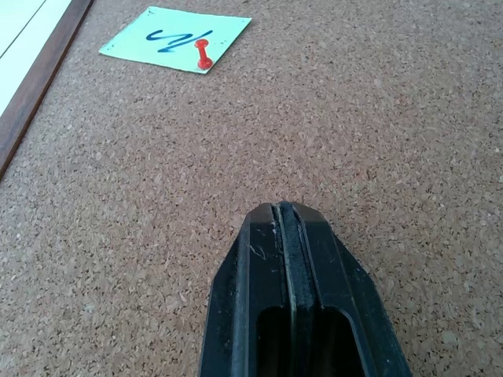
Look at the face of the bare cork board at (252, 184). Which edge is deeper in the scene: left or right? the left edge
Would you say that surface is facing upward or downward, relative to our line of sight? upward
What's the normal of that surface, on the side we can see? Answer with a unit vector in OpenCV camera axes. [-0.16, -0.52, -0.84]
